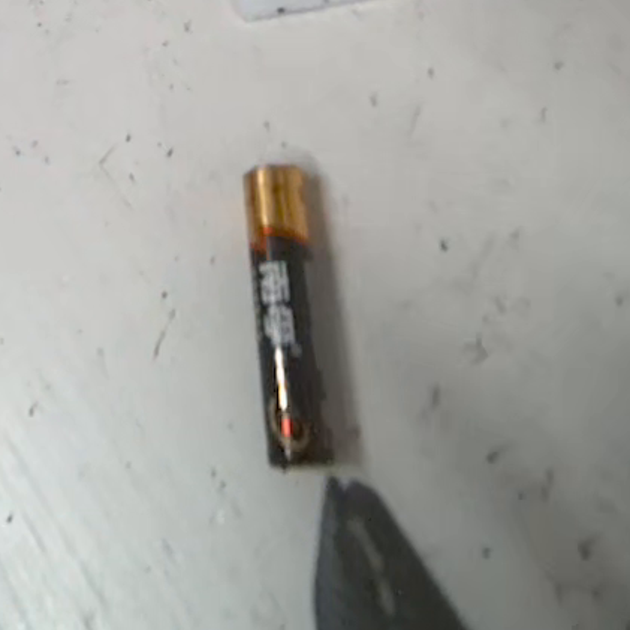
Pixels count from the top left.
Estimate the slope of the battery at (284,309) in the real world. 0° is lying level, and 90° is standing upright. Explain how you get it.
Ends: lower (296,465); upper (274,165)
Axis, upper to lower (right, down, forward): [0.06, 0.99, -0.12]
Up: [-0.15, -0.12, -0.98]
Result: 0°.
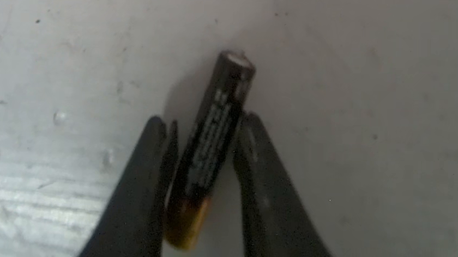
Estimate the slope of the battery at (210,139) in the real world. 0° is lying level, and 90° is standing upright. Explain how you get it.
Ends: lower (172,245); upper (241,52)
Axis, upper to lower (right, down, forward): [-0.37, 0.85, 0.36]
Up: [0.04, 0.38, -0.93]
Result: 2°.
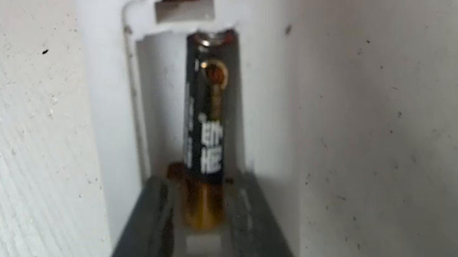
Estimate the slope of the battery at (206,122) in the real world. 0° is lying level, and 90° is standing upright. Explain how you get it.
Ends: lower (200,229); upper (211,28)
Axis, upper to lower (right, down, forward): [-0.07, 0.86, 0.51]
Up: [0.08, -0.06, -1.00]
Result: 34°.
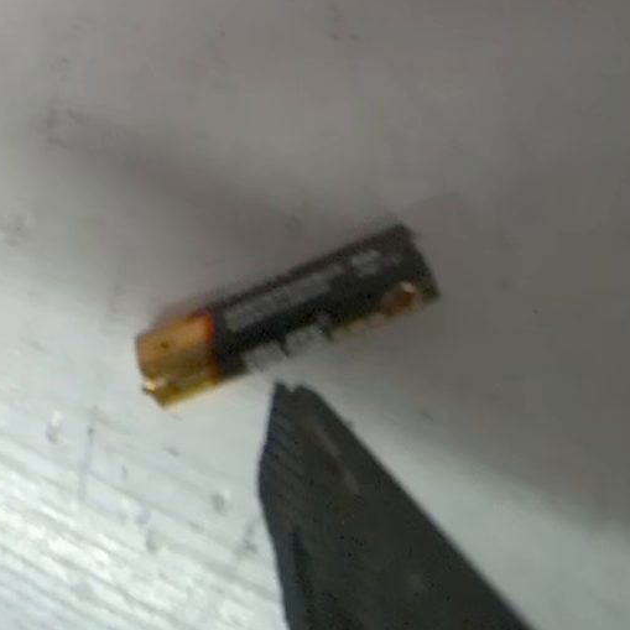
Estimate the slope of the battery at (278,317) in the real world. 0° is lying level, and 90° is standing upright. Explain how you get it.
Ends: left (139,374); right (424,256)
Axis, right to left (right, down, forward): [-0.91, 0.40, 0.10]
Up: [0.00, 0.28, -0.96]
Result: 0°.
